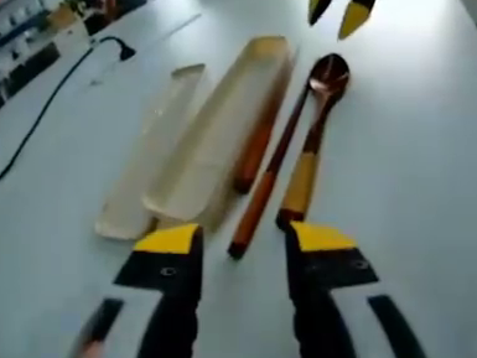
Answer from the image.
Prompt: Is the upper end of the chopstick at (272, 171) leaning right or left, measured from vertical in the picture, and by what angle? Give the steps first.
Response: Ends: upper (308, 81); lower (232, 257)
Result: 23 deg right

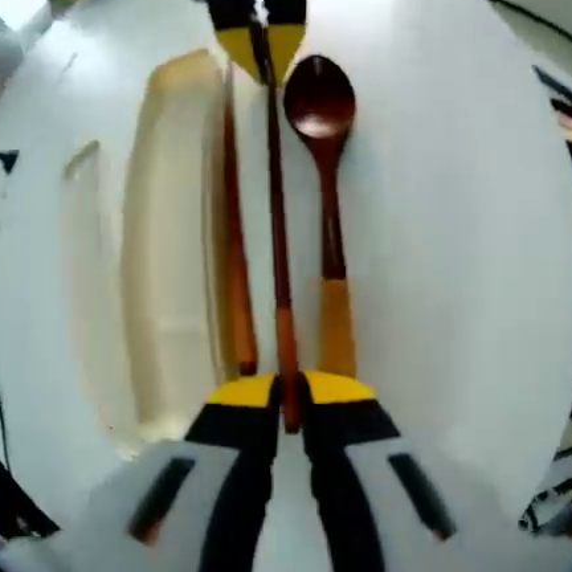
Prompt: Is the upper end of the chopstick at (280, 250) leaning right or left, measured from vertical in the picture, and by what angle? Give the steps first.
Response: Ends: upper (270, 68); lower (293, 432)
Result: 4 deg left

